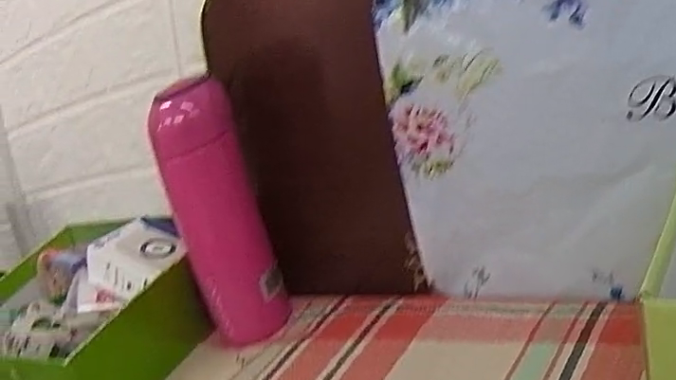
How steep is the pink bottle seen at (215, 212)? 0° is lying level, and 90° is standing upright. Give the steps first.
Ends: upper (179, 81); lower (262, 339)
Axis, lower to upper (right, down, forward): (-0.27, -0.90, -0.33)
Up: (-0.28, -0.90, -0.33)
Result: 90°
